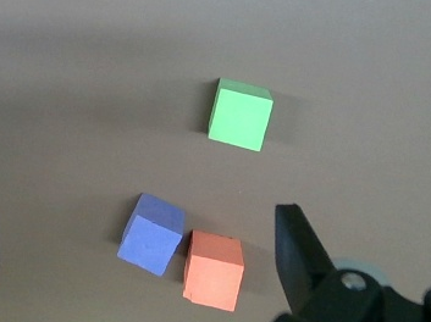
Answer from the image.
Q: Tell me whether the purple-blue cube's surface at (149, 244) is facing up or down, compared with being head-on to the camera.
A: Down.
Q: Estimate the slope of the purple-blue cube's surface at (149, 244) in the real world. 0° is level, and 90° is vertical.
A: 2 deg.
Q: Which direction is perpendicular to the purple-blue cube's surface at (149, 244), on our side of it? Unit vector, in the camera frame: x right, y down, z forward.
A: [0.05, 0.35, -0.94]
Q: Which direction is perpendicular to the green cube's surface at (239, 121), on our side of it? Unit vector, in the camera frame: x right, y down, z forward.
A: [0.02, 0.35, -0.94]
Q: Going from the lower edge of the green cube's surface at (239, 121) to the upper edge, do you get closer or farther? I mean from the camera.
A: Closer.
